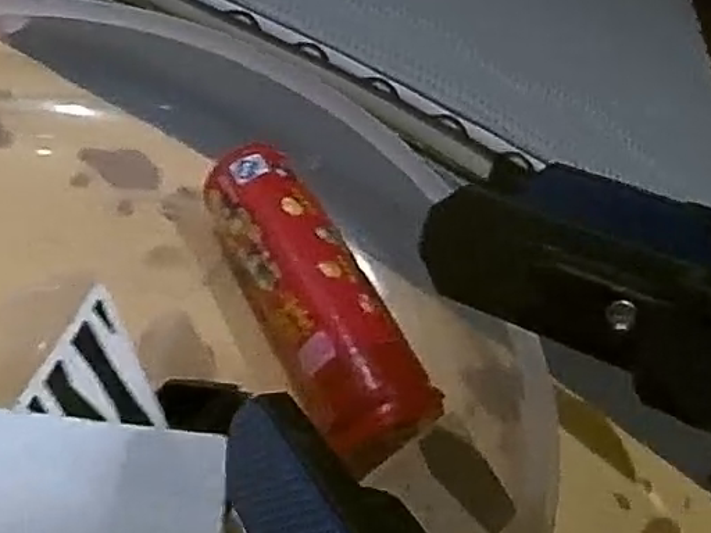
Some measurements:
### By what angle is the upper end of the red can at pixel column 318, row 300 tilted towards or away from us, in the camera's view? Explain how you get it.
Ends: upper column 227, row 151; lower column 400, row 452
Axis, lower to upper (right, down, forward): x=-0.51, y=-0.76, z=0.40
Result: 24 degrees away.

